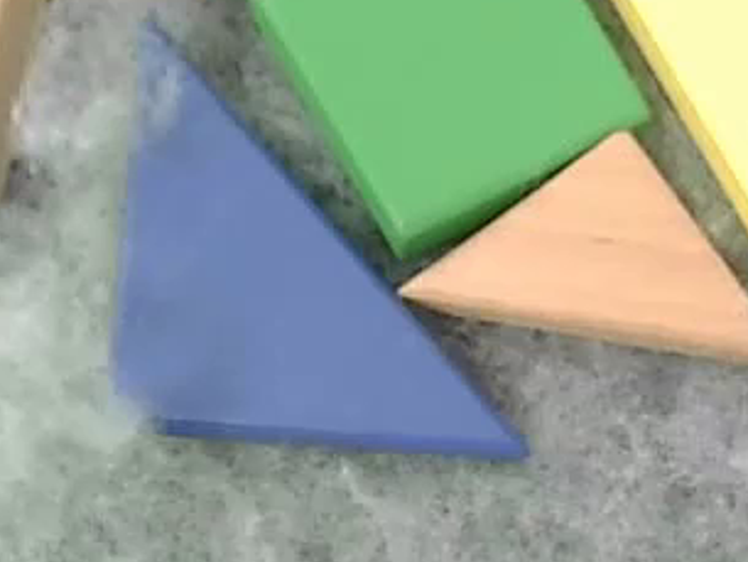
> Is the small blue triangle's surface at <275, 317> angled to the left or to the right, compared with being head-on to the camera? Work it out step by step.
Normal (right, down, forward): (-0.15, -0.28, -0.95)
Result: Left
